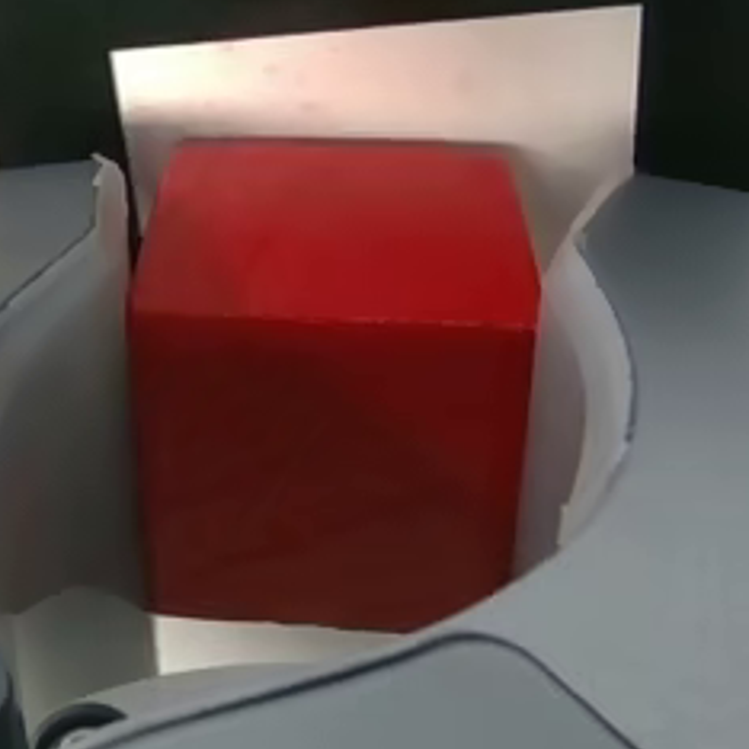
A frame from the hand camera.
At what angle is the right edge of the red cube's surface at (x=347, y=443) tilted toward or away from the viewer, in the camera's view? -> 0 degrees
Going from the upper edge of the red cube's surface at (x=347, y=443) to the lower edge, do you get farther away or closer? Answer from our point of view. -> farther away
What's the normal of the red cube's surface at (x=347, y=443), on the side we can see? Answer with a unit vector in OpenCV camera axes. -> x=0.02, y=0.48, z=-0.88
